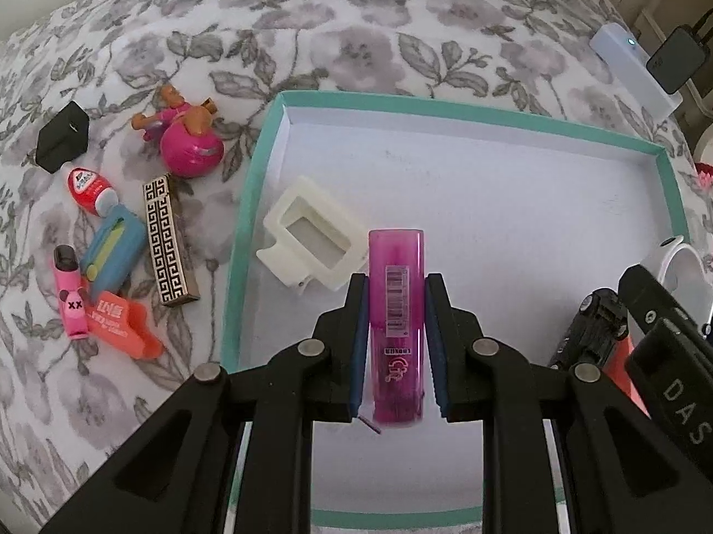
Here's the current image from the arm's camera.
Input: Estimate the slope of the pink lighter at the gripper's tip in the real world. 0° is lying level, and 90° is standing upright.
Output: 18°
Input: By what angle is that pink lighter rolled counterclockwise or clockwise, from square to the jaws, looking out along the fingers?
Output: 1° counterclockwise
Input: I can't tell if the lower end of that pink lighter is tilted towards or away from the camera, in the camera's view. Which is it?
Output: Away from the camera
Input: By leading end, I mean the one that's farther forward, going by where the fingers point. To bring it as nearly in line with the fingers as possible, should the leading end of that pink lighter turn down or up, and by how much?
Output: Turn it 69° down
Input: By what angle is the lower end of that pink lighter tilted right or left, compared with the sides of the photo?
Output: 1° right
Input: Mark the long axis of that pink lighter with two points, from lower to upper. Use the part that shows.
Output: (398, 424) and (396, 229)
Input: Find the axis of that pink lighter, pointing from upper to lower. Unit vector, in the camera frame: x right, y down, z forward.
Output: [0.01, 0.99, 0.11]
